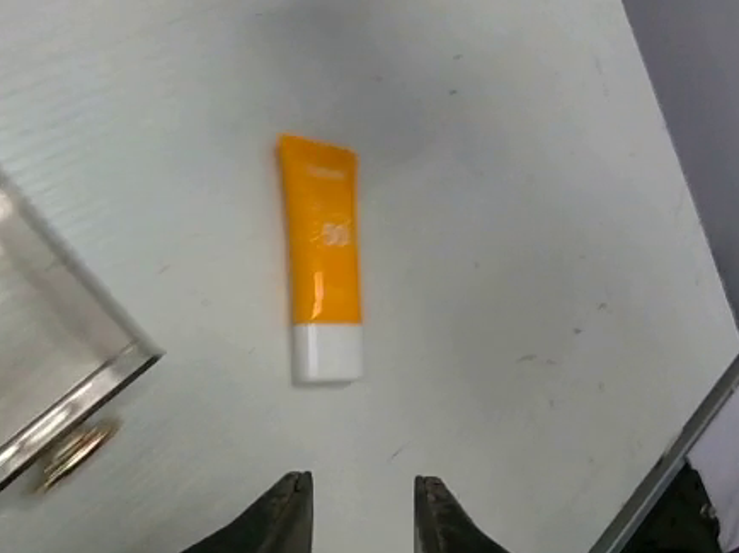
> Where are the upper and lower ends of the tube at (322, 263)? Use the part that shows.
(316, 134) and (328, 383)
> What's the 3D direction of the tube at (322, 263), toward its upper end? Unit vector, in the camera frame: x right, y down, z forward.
[-0.05, -0.97, 0.24]
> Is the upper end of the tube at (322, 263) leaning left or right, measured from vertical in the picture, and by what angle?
3° left
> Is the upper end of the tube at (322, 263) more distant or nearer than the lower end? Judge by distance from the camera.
more distant
